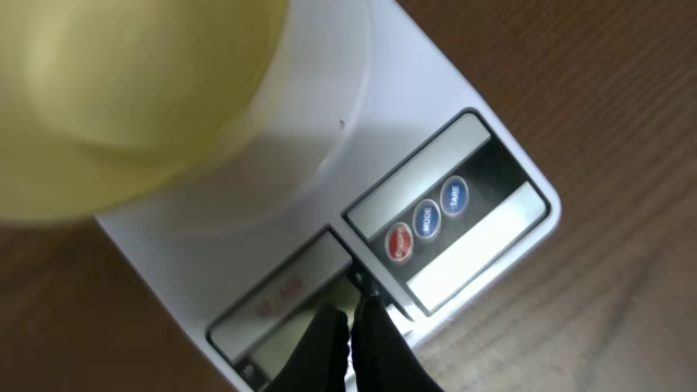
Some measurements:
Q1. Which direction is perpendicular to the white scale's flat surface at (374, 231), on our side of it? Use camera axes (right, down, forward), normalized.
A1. x=0.03, y=0.04, z=-1.00

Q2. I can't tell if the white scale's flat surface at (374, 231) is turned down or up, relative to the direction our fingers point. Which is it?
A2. up

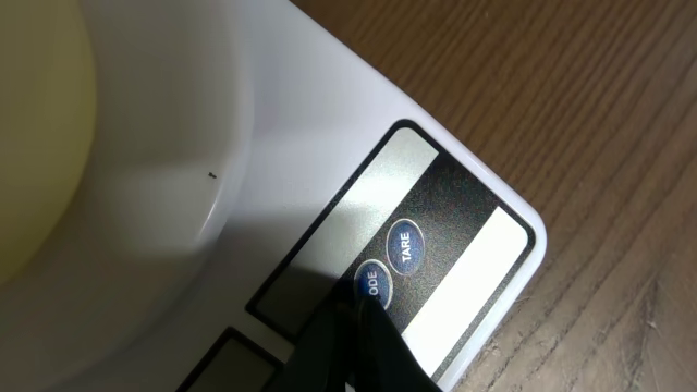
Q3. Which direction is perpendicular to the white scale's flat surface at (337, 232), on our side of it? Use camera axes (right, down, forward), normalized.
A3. x=0.16, y=-0.04, z=-0.99

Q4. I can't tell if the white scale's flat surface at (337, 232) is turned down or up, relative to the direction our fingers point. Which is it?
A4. up

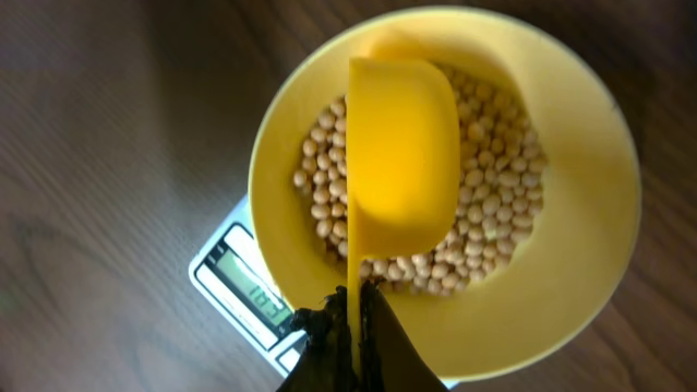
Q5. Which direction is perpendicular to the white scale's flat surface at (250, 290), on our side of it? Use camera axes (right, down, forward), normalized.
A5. x=-0.27, y=0.29, z=-0.92

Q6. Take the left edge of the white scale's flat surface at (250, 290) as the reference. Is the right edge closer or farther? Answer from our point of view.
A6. closer

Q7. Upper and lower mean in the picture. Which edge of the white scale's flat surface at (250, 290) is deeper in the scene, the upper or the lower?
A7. the lower edge

